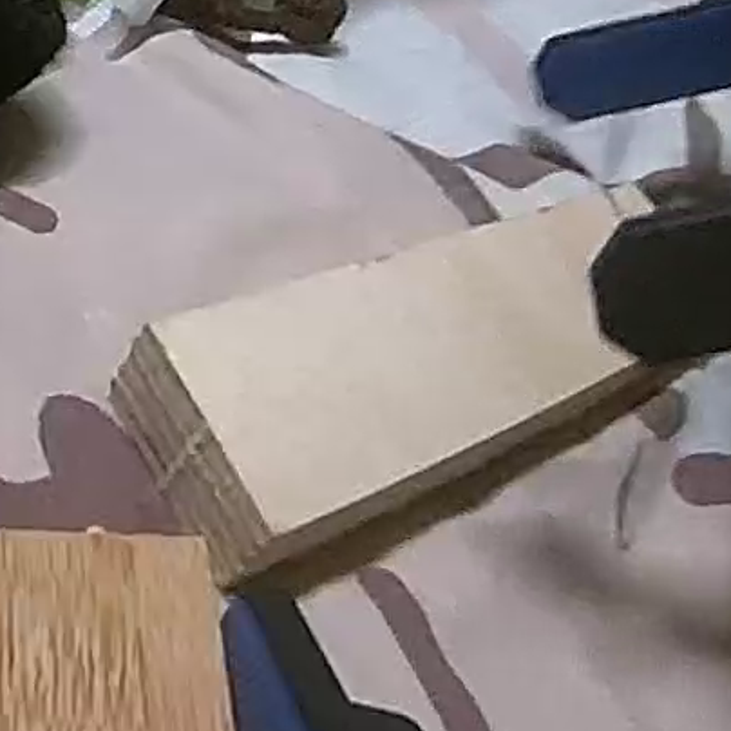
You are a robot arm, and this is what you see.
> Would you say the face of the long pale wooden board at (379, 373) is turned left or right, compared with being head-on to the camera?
Right
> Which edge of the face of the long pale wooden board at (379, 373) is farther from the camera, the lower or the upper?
The upper edge
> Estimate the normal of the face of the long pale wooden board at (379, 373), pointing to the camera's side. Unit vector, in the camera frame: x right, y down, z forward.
x=0.50, y=-0.53, z=-0.68
